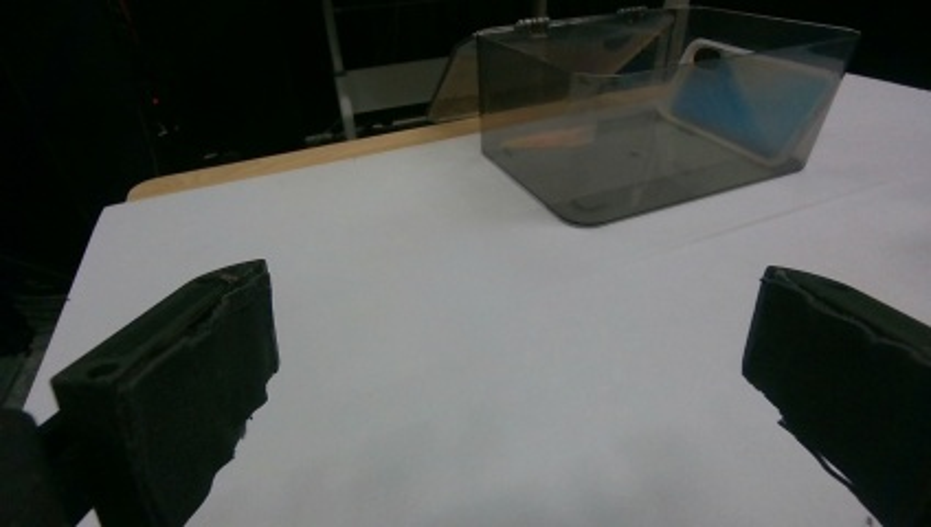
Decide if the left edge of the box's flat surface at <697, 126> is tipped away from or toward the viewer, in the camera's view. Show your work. Normal (right, down, forward): [0.38, 0.52, -0.76]
Result: Toward the viewer.
